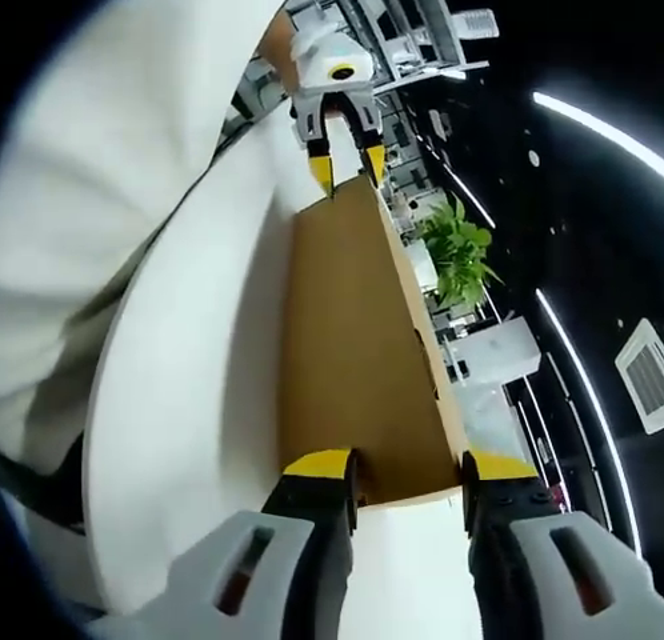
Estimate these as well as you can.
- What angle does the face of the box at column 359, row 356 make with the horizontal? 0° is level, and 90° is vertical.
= 86 degrees
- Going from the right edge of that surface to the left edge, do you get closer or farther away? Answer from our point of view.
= farther away
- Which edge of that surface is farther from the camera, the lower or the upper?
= upper
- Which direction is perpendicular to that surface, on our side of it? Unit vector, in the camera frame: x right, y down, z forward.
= (-0.58, -0.50, -0.65)
